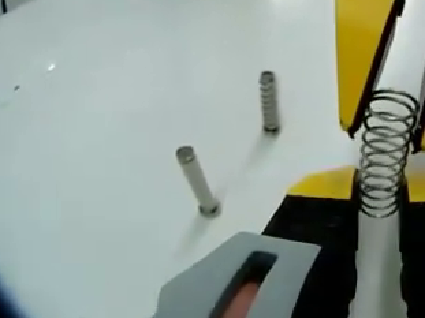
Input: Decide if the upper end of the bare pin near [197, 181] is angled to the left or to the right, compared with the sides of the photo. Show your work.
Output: Ends: upper [182, 146]; lower [214, 216]
Result: left
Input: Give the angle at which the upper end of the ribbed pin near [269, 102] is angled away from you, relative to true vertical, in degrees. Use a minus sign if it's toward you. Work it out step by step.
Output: Ends: upper [267, 71]; lower [272, 133]
Axis, lower to upper (right, down, forward): (-0.20, -0.65, -0.73)
Up: (-0.21, -0.67, -0.71)
Result: -1
